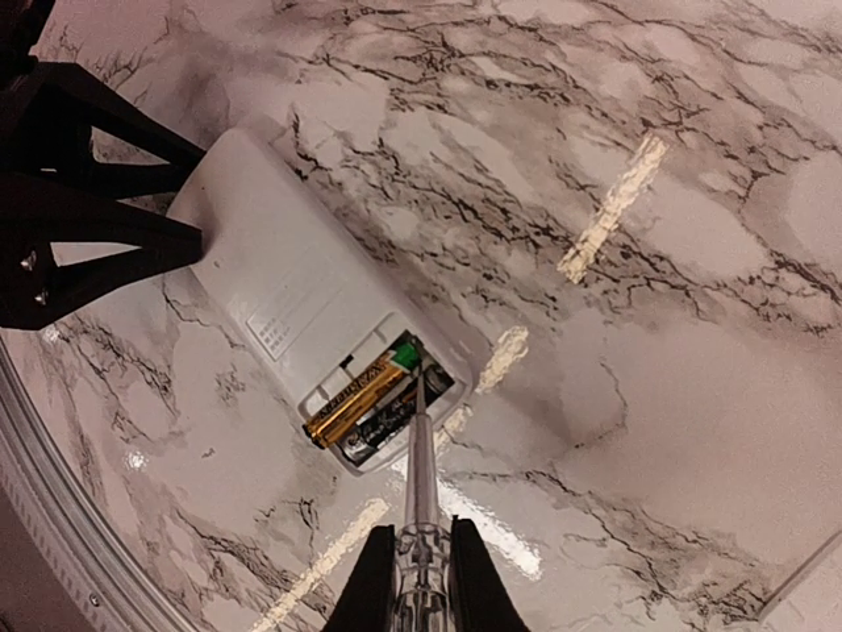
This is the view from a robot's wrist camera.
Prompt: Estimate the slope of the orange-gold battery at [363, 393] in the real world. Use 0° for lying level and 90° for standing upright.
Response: 10°

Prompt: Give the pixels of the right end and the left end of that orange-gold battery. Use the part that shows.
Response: [413, 346] and [313, 440]

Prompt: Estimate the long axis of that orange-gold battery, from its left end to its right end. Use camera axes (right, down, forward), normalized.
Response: [0.72, -0.69, -0.05]

